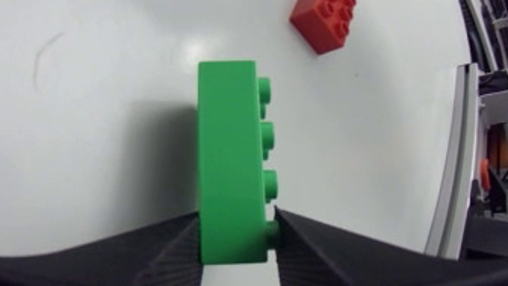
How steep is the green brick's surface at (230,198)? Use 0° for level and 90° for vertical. 38°.
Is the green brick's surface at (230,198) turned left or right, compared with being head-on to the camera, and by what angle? 1° right.
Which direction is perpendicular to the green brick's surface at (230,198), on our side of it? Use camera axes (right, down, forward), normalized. [0.08, -0.12, -0.99]
